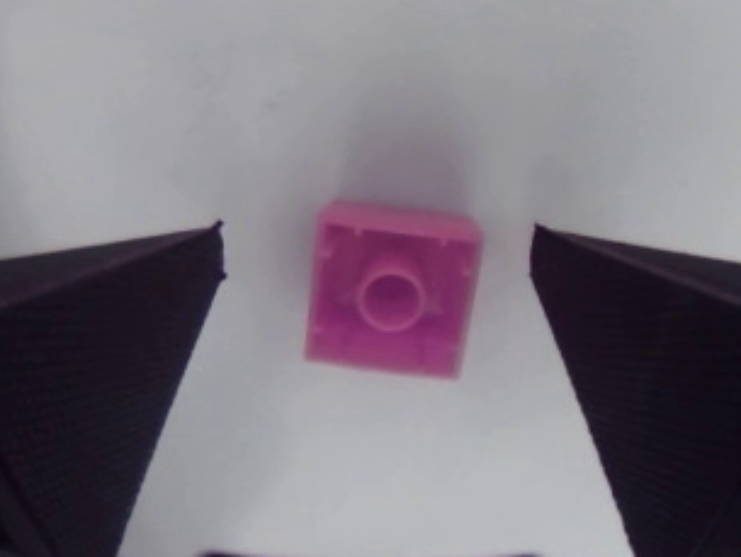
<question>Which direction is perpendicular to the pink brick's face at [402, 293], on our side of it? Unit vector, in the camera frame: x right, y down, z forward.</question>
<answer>x=-0.01, y=0.36, z=-0.93</answer>
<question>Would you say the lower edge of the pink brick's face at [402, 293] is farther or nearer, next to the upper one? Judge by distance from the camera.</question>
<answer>Farther.</answer>
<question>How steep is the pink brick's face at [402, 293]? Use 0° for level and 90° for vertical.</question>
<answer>5 degrees.</answer>
